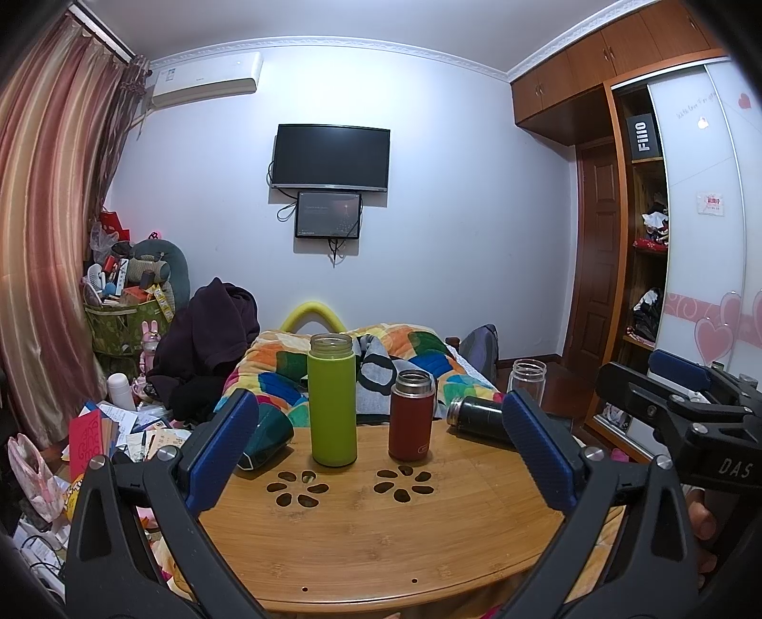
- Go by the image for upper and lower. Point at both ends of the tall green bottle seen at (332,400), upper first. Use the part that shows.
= (332,333) and (334,466)
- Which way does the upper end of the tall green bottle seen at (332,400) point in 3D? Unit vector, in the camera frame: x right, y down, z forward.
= x=0.04, y=-0.99, z=-0.12
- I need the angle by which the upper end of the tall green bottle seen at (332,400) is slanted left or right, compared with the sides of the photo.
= left by 1°
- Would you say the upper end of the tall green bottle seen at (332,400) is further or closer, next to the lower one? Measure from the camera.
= closer
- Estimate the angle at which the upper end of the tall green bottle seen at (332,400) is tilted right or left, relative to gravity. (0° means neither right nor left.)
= right by 1°
